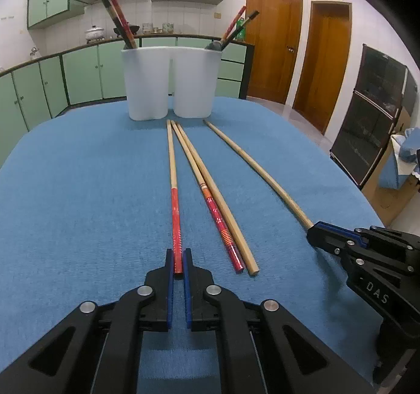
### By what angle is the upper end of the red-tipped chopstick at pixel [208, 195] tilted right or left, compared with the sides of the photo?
24 deg left

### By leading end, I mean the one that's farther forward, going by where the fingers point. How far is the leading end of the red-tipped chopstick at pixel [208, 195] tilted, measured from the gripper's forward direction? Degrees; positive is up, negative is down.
35

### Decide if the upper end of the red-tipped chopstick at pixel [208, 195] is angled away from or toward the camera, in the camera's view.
Away

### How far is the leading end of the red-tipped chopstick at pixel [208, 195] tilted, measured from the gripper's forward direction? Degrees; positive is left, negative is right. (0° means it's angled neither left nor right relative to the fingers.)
16

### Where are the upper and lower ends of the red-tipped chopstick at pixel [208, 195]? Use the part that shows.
[171, 120] and [240, 272]

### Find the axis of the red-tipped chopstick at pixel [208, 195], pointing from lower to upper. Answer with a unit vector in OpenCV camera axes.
x=-0.33, y=-0.72, z=0.60

